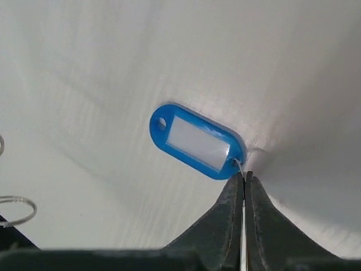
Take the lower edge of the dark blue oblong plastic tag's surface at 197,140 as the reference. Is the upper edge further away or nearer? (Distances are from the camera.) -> Nearer.
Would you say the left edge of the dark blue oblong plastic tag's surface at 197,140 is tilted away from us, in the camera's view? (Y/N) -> Y
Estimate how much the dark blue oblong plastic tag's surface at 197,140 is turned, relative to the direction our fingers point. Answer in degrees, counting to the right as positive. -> -27
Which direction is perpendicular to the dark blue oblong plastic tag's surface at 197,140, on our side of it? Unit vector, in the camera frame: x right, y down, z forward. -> [-0.55, 0.27, -0.79]
